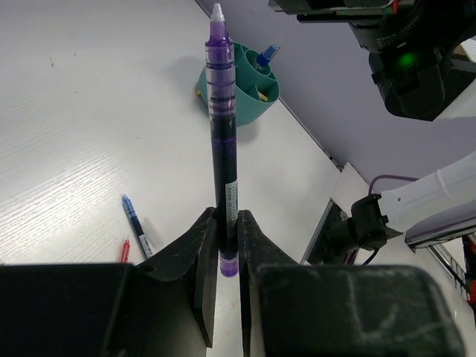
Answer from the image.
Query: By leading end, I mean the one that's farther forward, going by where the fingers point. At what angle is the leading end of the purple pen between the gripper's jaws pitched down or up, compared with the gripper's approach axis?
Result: 72° up
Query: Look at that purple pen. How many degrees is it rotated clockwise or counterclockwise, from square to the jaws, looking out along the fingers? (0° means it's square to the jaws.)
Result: 0°
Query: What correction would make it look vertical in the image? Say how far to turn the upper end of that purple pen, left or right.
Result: turn it 2° right
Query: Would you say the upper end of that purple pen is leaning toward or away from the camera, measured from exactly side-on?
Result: toward the camera
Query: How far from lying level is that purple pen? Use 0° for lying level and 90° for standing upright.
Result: 48°
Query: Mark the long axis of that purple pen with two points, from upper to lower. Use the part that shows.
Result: x=217, y=2 and x=229, y=277
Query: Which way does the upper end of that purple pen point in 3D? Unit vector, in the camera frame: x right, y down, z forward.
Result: x=-0.01, y=-0.85, z=-0.53
